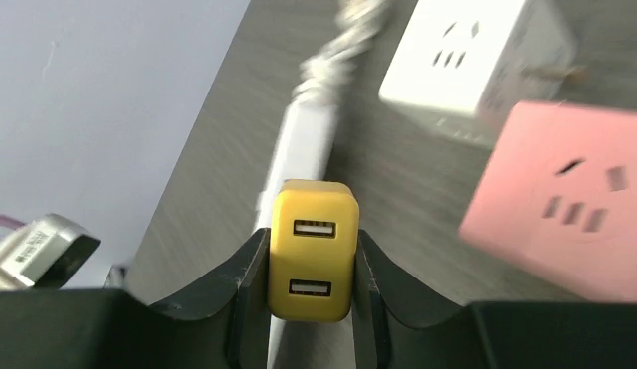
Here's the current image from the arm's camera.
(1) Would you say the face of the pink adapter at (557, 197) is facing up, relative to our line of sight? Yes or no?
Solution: yes
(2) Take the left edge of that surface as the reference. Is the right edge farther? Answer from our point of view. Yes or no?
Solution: no
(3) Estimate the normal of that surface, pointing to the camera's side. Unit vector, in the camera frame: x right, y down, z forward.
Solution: (-0.73, -0.27, -0.63)
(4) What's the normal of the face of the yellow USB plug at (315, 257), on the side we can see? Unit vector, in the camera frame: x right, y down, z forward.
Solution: (-0.04, 0.10, -0.99)
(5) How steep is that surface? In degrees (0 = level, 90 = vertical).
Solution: 50 deg
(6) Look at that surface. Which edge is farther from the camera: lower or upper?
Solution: lower
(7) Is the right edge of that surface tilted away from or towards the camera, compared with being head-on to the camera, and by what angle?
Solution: 3 deg towards
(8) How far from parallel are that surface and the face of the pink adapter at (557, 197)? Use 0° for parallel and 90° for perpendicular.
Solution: 52 deg
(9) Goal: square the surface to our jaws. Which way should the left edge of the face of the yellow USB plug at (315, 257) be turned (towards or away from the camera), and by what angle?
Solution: turn it 2 deg towards the camera
